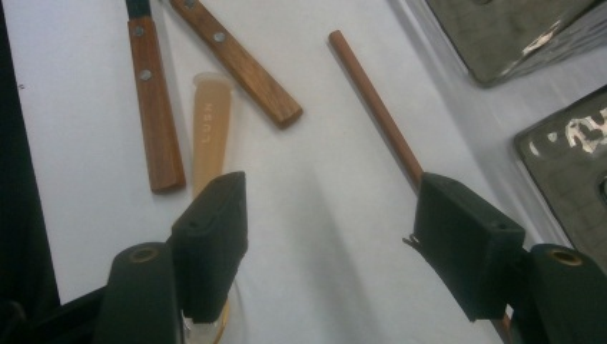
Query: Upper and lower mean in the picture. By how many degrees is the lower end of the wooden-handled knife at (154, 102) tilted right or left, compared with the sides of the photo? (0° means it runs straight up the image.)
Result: 10° right
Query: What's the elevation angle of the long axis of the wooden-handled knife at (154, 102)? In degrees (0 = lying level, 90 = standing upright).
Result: 1°
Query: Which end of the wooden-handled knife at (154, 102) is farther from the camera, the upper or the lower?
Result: the upper end
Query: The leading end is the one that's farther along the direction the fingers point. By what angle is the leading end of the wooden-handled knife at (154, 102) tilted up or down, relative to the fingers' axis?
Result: 59° up
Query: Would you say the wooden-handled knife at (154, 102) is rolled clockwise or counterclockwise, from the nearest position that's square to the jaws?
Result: counterclockwise
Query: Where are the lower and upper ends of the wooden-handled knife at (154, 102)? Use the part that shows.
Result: (169, 191) and (136, 0)
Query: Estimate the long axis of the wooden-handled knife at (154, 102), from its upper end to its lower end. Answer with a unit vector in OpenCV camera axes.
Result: (0.26, 0.94, -0.22)
